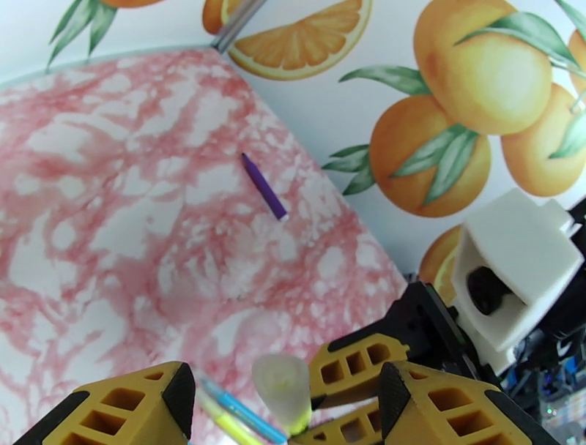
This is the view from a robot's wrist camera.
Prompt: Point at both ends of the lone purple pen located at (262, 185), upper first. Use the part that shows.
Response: (241, 153) and (283, 218)

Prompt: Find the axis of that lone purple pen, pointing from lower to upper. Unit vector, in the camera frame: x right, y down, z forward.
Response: (-0.54, -0.84, 0.05)

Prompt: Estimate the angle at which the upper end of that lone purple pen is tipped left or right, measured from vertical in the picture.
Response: left by 33 degrees

